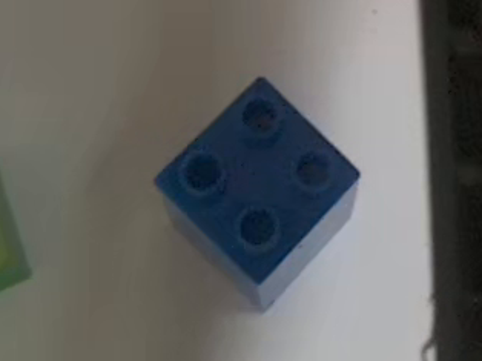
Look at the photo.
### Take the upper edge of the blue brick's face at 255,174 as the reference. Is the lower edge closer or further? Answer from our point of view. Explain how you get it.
Normal (right, down, forward): x=-0.11, y=-0.18, z=-0.98
Result: closer

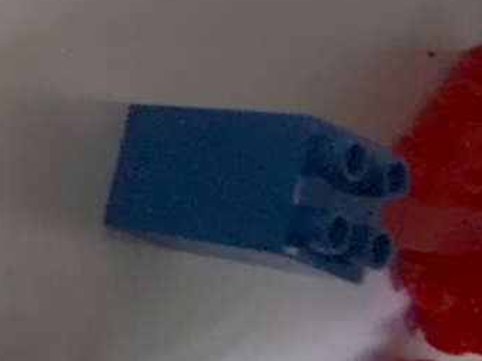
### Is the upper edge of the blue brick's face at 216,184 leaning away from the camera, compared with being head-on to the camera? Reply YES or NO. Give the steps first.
Normal (right, down, forward): x=-0.44, y=-0.19, z=-0.88
Result: YES

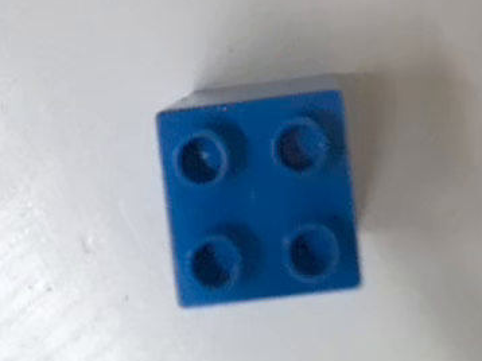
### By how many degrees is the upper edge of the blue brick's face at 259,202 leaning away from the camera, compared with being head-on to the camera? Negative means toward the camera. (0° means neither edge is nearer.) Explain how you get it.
Normal (right, down, forward): x=-0.09, y=0.14, z=-0.99
Result: -9

